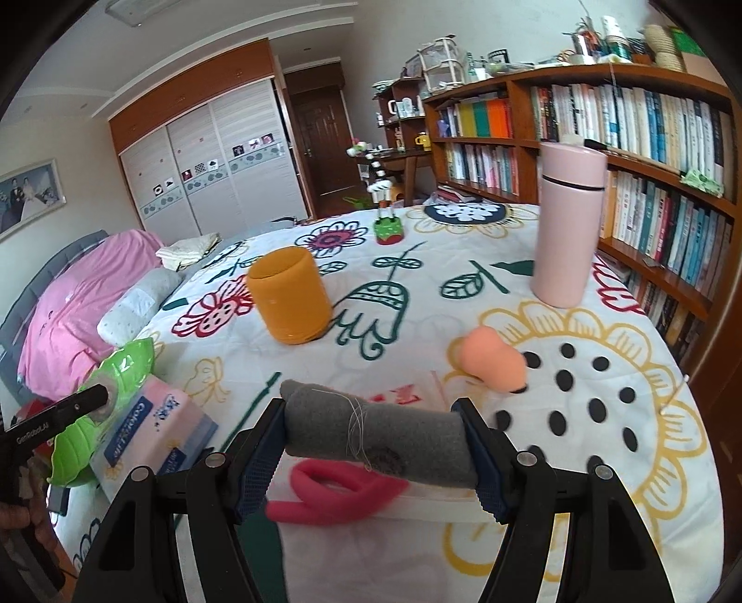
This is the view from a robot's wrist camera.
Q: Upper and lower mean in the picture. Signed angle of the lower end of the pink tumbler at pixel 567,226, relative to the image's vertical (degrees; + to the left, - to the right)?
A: 6
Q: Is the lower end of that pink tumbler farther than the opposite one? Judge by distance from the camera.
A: yes
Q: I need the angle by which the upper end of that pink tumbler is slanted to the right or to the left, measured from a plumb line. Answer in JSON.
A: {"direction": "none", "degrees": 0}
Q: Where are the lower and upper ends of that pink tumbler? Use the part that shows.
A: 554,306 and 571,145
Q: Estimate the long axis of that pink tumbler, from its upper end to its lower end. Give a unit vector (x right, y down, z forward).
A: x=0.21, y=0.79, z=0.58
